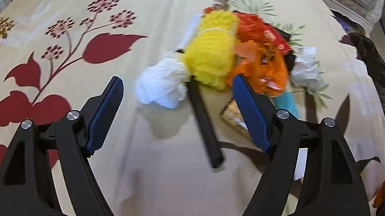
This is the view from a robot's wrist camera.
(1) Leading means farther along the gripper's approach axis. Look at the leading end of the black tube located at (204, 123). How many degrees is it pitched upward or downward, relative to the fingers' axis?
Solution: 27° upward
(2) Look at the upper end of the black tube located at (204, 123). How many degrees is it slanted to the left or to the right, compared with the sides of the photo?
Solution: 19° to the left
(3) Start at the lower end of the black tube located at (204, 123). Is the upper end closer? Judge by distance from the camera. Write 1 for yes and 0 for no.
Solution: 0
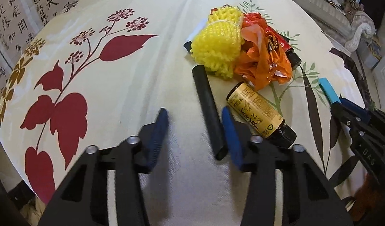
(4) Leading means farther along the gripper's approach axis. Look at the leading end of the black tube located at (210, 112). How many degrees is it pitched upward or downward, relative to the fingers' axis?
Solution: 35° upward
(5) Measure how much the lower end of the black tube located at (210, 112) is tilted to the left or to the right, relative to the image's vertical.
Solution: 15° to the right
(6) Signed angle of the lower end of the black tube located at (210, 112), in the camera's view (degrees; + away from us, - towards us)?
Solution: -26
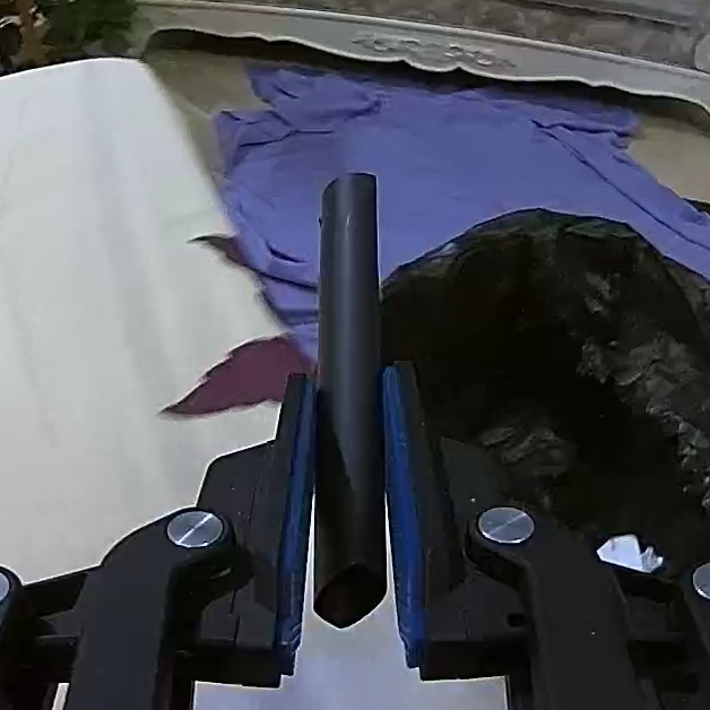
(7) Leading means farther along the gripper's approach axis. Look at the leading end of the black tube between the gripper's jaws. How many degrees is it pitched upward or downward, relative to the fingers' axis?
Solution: 31° upward
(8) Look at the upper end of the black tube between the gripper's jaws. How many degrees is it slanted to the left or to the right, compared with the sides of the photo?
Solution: 0°
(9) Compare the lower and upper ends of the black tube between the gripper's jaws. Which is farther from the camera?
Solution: the upper end
